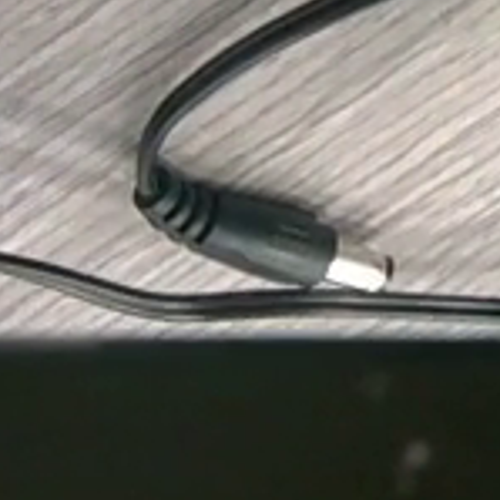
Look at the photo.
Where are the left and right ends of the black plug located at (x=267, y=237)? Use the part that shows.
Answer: (x=140, y=193) and (x=388, y=279)
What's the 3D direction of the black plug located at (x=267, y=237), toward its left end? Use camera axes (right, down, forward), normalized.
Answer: x=-0.76, y=-0.30, z=-0.58
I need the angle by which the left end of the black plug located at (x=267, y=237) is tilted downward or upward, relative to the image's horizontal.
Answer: Upward by 19 degrees.
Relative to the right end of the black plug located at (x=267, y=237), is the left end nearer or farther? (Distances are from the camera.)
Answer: Nearer.
